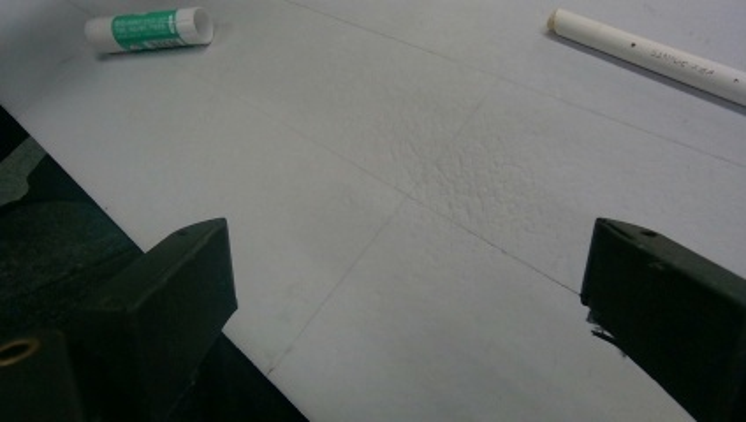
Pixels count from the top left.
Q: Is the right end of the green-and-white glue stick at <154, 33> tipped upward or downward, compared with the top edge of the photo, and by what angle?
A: upward by 3°
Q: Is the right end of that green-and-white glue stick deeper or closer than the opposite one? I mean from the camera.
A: closer
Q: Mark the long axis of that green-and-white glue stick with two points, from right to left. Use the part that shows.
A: <214, 29> and <86, 37>
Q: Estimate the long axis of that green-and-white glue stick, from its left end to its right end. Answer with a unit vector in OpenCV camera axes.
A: x=0.98, y=0.04, z=-0.19
